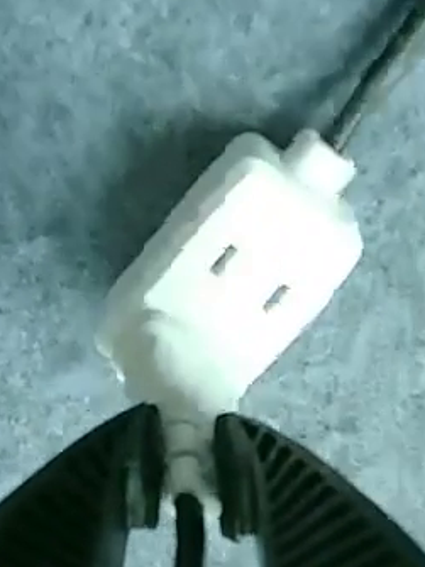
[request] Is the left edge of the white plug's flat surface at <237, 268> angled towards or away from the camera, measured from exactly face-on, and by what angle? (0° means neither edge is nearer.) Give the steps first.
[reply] Normal (right, down, forward): [-0.03, 0.40, -0.92]
Result: 0°
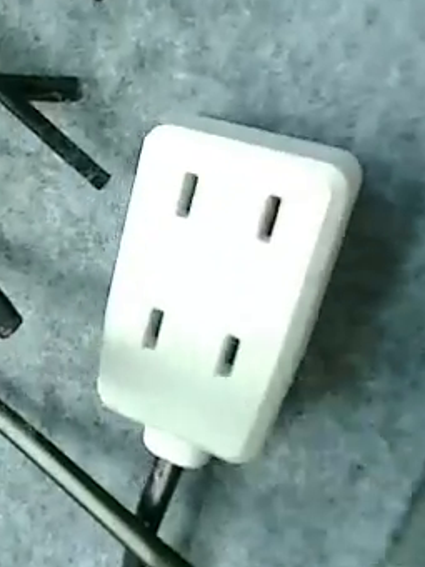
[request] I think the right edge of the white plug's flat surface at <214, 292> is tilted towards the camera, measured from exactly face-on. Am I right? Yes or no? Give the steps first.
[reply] Normal (right, down, forward): [-0.22, 0.26, -0.94]
Result: Yes
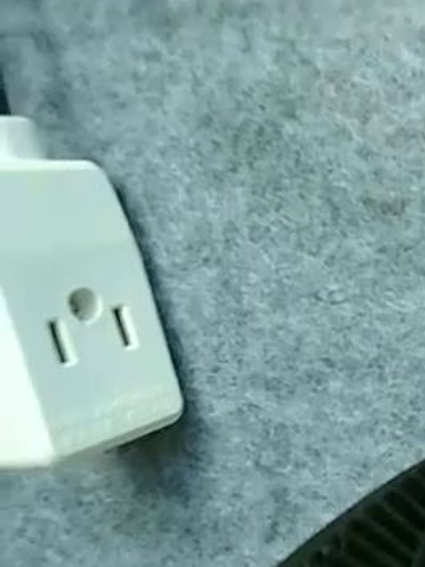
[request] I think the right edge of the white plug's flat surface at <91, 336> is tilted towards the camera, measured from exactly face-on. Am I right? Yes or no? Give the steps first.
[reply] Normal (right, down, forward): [0.68, -0.16, -0.71]
Result: No
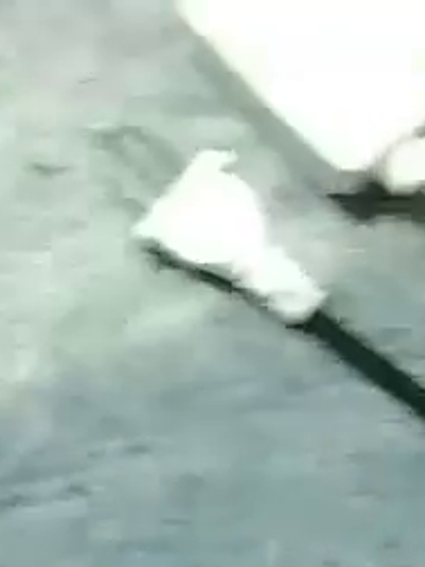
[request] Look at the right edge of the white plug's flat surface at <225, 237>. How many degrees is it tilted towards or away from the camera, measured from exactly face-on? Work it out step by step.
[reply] Normal (right, down, forward): [0.09, -0.14, -0.99]
Result: 6° away from the camera
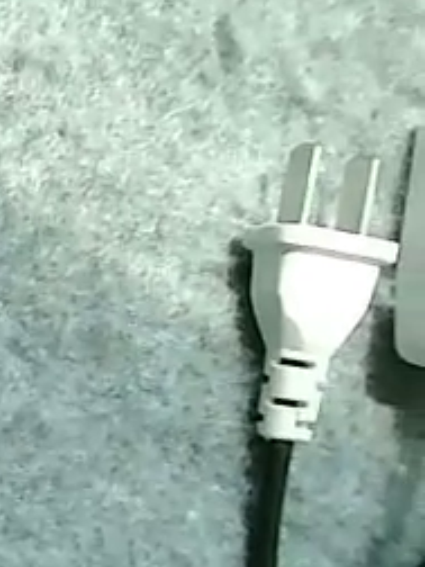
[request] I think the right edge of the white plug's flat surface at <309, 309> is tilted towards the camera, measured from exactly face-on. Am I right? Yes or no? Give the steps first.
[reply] Normal (right, down, forward): [0.40, -0.22, -0.89]
Result: No
